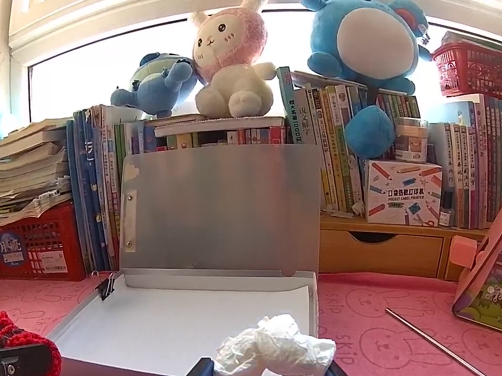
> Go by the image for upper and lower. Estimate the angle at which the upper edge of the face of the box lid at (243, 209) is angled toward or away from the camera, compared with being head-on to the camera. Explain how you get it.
Normal (right, down, forward): (-0.20, -0.13, -0.97)
Result: 4 degrees away
